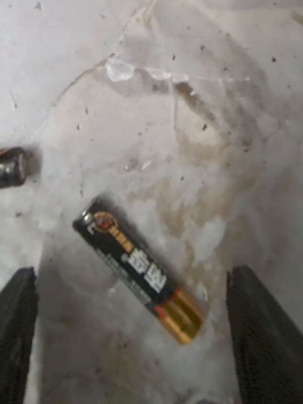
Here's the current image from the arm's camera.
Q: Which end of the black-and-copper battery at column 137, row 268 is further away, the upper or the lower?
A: Lower.
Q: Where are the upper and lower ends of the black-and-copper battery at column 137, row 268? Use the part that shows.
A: column 85, row 208 and column 196, row 335
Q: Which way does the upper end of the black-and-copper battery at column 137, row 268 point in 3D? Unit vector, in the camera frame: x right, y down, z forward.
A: (-0.68, -0.69, -0.24)
